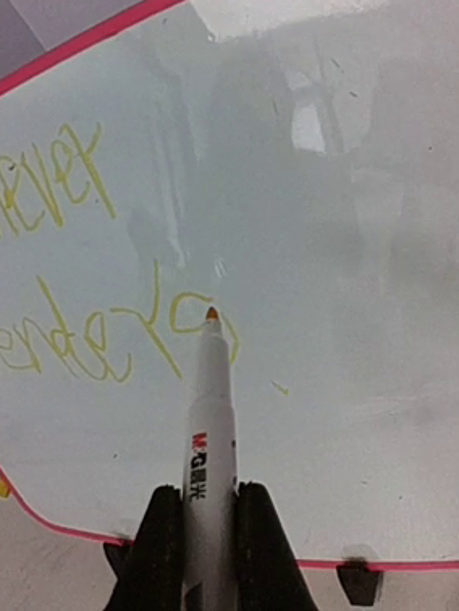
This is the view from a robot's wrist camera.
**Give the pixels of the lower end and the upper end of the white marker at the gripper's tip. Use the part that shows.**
(x=207, y=610) and (x=214, y=307)

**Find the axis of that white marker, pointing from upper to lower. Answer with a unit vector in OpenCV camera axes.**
x=0.01, y=0.56, z=-0.83

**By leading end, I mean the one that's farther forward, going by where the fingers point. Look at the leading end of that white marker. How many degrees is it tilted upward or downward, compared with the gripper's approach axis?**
1 degree downward.

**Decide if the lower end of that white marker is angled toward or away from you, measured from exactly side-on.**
Toward me.

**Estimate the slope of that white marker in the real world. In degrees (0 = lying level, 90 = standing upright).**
12 degrees.

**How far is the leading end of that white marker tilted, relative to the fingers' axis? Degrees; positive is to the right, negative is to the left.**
1

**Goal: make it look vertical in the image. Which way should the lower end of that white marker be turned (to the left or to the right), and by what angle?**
Turn it 1 degree to the right.

